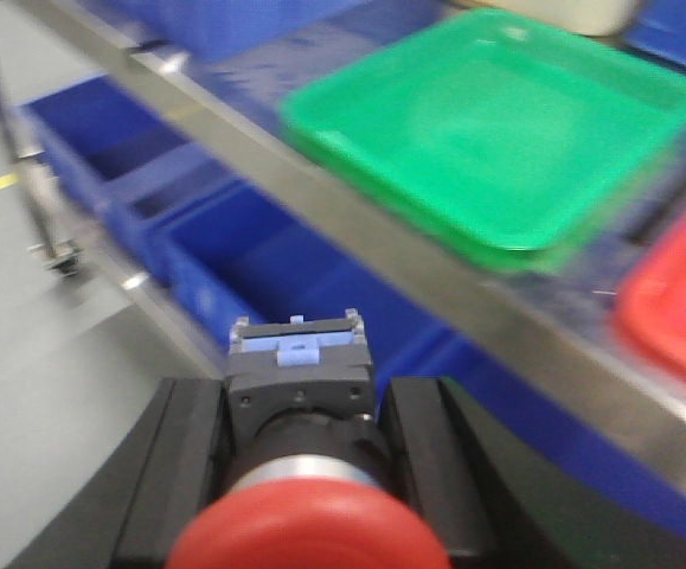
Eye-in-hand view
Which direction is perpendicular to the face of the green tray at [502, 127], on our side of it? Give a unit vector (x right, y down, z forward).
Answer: x=0.05, y=-0.67, z=-0.74
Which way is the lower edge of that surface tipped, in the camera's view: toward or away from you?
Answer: toward
